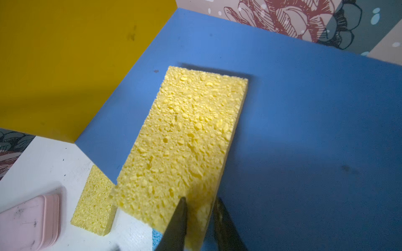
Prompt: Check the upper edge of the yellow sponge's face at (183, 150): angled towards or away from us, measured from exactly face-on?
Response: away

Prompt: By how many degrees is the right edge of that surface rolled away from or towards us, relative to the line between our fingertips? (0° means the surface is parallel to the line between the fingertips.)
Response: towards by 12 degrees

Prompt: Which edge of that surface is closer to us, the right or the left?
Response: right

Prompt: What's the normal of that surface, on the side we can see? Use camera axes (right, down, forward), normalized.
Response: [-0.19, -0.33, -0.92]

